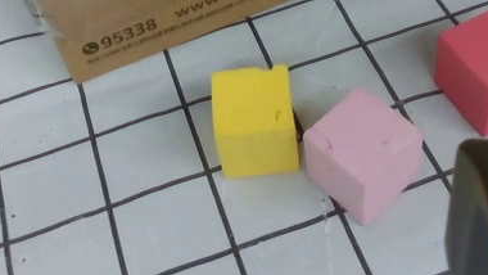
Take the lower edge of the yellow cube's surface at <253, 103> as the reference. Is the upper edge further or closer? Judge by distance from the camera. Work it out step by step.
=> Normal (right, down, forward): [-0.09, -0.51, -0.85]
Result: further
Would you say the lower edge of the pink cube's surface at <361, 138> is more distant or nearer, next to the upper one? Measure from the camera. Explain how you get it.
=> Normal (right, down, forward): [-0.11, -0.50, -0.86]
Result: nearer
